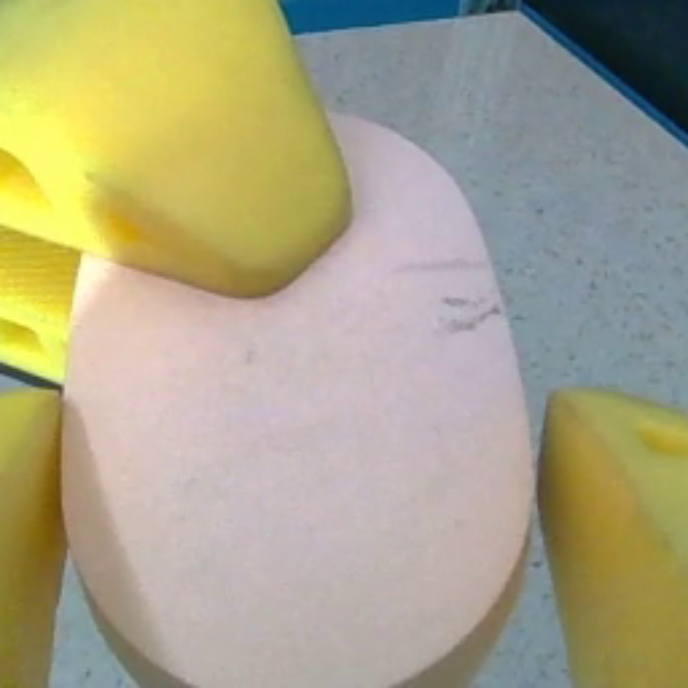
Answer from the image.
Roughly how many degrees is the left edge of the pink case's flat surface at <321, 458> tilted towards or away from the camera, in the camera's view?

0 deg.

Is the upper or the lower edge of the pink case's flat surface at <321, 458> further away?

Upper.

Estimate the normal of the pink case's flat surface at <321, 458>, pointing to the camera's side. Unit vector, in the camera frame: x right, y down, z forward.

[0.02, -0.47, -0.88]

